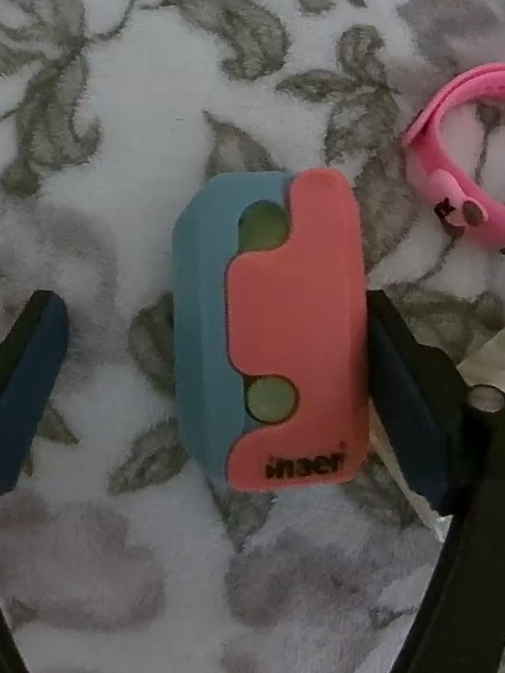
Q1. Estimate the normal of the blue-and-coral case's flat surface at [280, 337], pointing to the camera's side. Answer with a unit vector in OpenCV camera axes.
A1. (0.02, 0.03, -1.00)

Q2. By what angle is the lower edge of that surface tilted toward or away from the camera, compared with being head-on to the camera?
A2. 2° away from the camera

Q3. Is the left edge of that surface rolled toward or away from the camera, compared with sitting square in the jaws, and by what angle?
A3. 5° away from the camera

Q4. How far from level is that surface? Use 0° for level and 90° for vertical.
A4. 3°

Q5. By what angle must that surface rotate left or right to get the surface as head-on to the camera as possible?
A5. turn it 4° left

